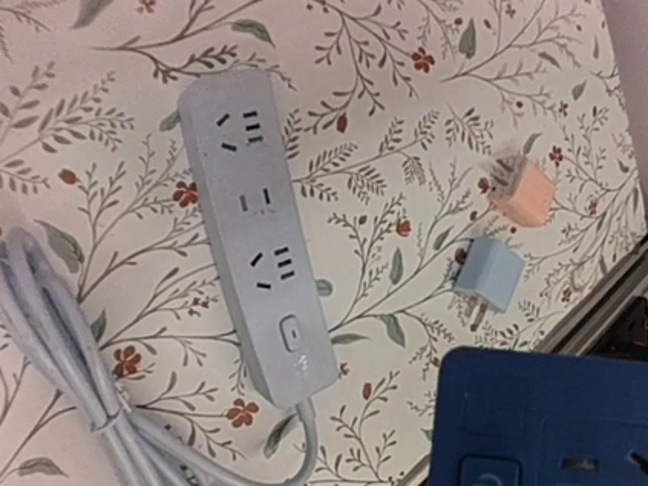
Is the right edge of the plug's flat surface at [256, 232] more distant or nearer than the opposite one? More distant
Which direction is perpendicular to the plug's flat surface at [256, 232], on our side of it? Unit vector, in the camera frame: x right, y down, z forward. (0.47, 0.03, -0.88)
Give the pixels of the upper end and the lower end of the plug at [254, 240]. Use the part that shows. [222, 72] and [299, 403]
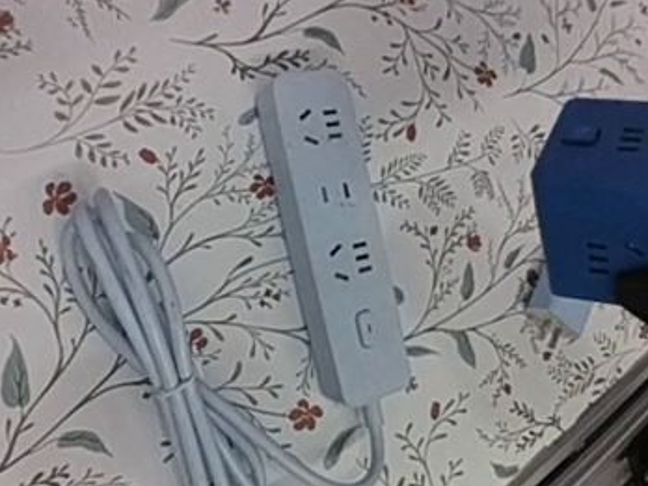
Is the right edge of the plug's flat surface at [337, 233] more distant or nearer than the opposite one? More distant
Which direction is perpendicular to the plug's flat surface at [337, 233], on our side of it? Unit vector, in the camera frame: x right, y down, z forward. (0.45, -0.09, -0.89)
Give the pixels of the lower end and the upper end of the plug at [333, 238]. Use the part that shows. [369, 404] and [299, 71]
